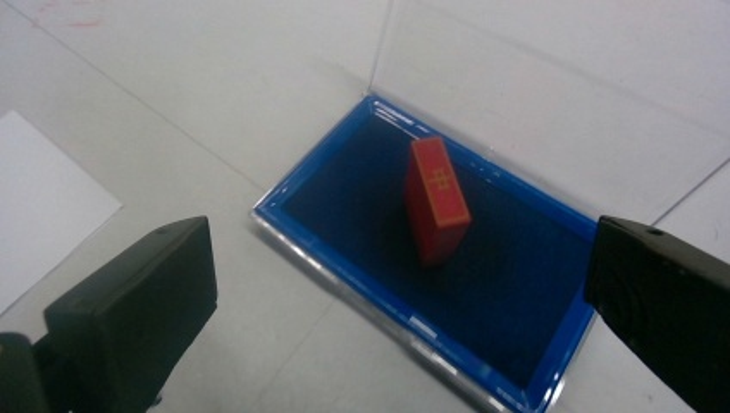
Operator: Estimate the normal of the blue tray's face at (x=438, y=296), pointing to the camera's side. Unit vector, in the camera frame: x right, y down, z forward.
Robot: (-0.01, -0.45, -0.89)
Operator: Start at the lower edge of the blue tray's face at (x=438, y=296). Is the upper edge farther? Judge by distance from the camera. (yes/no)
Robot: yes
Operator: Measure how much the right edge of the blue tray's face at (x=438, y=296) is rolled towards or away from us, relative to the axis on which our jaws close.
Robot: towards by 1 deg
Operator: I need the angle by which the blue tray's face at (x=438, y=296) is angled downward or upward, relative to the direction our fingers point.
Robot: up by 45 deg
